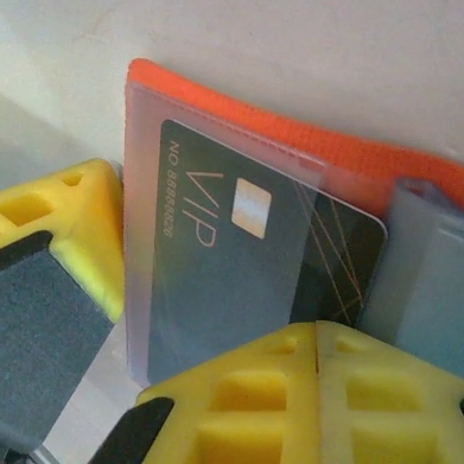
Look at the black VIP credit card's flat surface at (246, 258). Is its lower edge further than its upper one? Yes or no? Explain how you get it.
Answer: Normal (right, down, forward): [-0.63, 0.37, -0.68]
Result: Yes
